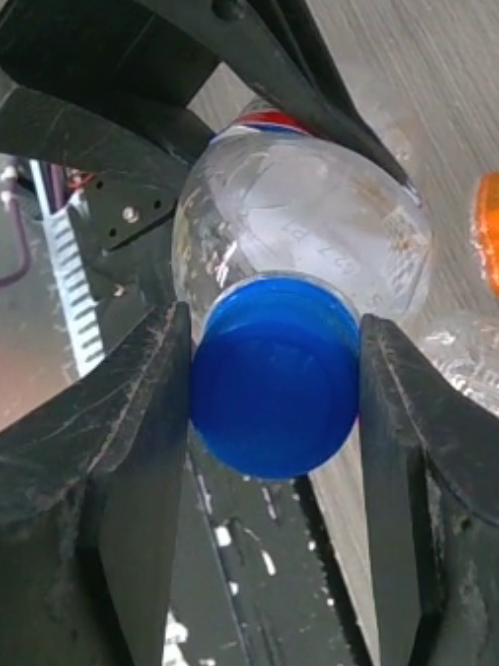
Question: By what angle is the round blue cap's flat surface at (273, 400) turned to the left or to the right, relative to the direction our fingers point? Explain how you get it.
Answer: Normal (right, down, forward): (-0.11, 0.27, -0.96)
Fingers: (0.03, -0.84, 0.54)
Result: 5° left

